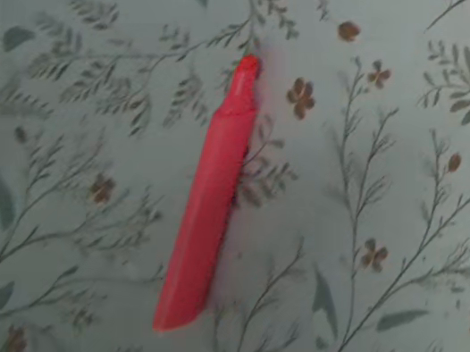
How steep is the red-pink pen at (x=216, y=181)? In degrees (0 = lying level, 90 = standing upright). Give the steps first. Ends: lower (x=174, y=330); upper (x=252, y=54)
Axis, upper to lower (right, down, forward): (-0.07, 0.88, 0.47)
Up: (-0.79, 0.25, -0.56)
Result: 1 degree
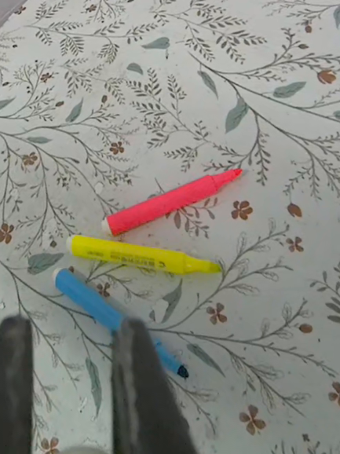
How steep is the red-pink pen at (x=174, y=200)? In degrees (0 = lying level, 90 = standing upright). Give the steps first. Ends: right (x=242, y=171); left (x=107, y=227)
Axis, left to right (right, down, forward): (0.93, -0.37, 0.01)
Up: (-0.18, -0.49, -0.86)
Result: 0 degrees
